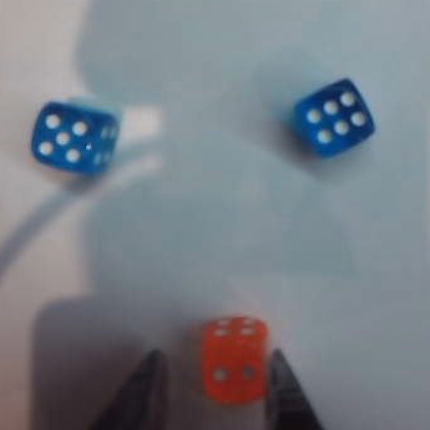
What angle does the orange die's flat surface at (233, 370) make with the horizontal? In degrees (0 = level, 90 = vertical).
4 degrees

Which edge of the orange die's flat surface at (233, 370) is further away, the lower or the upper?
the lower edge

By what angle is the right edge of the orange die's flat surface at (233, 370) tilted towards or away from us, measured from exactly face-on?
towards us by 7 degrees

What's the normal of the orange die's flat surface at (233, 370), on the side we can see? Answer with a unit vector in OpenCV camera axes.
(-0.14, 0.11, -0.98)

